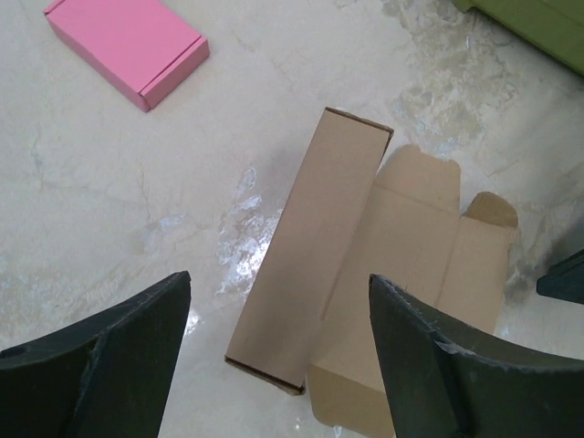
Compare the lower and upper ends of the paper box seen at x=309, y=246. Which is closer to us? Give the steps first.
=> Ends: upper x=353, y=116; lower x=264, y=381
Axis, lower to upper (right, down, forward): x=0.33, y=-0.93, z=0.18
Result: lower
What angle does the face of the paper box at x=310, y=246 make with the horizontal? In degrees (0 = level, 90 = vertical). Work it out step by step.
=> Normal (right, down, forward): x=-0.02, y=-0.20, z=-0.98
Up: x=0.05, y=-0.21, z=-0.98
Result: 4°
